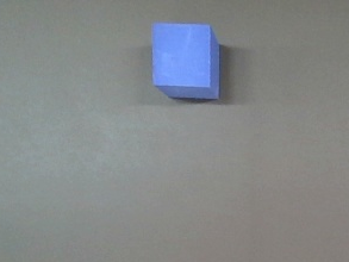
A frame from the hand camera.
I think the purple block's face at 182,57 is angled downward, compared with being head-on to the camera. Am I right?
No.
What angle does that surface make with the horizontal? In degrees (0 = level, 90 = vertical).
2°.
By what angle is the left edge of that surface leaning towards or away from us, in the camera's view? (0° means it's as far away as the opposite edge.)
10° away.
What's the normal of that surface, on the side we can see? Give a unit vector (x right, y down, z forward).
[-0.20, -0.08, -0.98]
